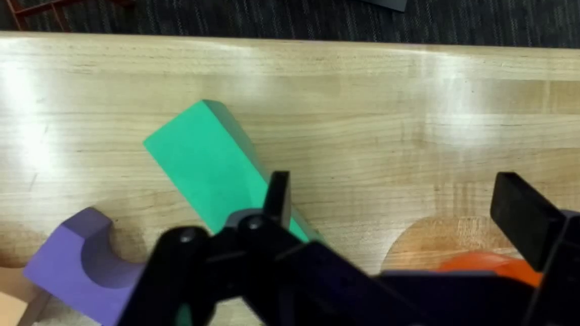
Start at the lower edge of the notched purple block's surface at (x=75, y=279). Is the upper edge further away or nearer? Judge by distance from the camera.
Nearer.
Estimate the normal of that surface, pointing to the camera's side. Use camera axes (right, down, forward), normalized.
[0.06, 0.12, -0.99]
